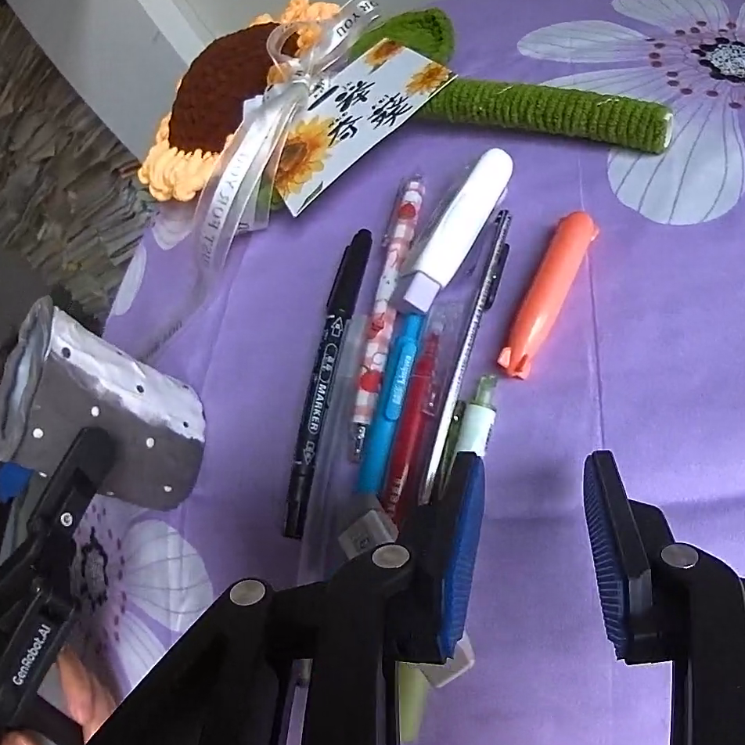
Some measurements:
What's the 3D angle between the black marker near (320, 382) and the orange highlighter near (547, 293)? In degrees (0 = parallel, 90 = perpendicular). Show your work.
Ends: upper (364, 228); lower (292, 538)
Axis, lower to upper (right, down, forward): (0.19, -0.91, 0.36)
Other ends: upper (584, 211); lower (510, 375)
Other axis, lower to upper: (0.46, -0.88, 0.09)
Result: 22°
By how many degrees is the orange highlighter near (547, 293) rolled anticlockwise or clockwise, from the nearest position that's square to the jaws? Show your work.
Ends: upper (584, 211); lower (510, 375)
Axis, lower to upper (right, down, forward): (0.46, -0.88, 0.09)
Fingers: (0.31, -0.32, 0.89)
Result: clockwise by 27°
